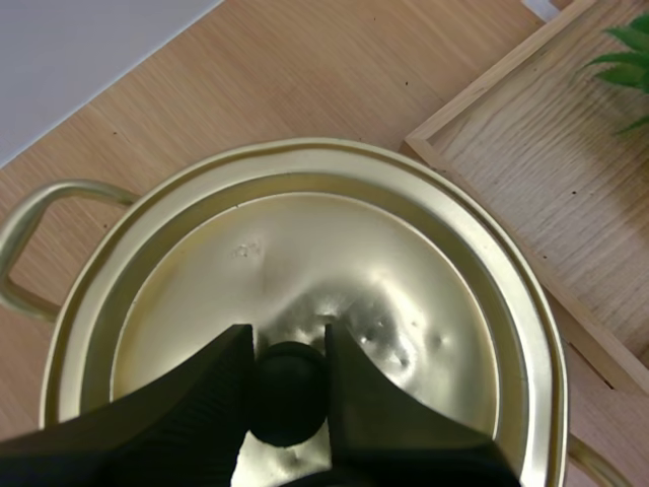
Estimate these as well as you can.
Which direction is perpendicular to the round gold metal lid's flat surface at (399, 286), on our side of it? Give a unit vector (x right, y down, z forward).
(-0.09, -0.18, -0.98)
